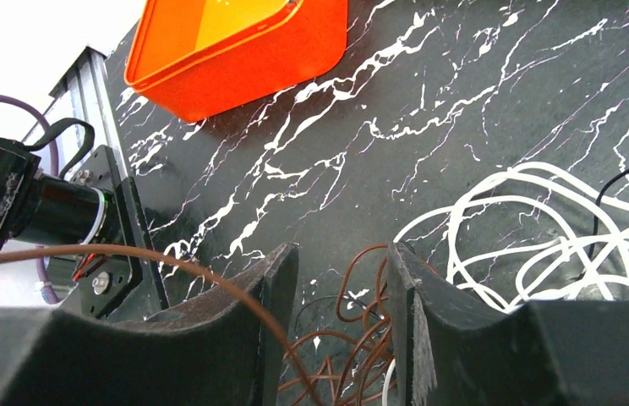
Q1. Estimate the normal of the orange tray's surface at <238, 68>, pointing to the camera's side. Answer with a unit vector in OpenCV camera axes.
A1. (-0.07, 0.93, -0.37)

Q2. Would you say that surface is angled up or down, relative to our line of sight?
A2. down

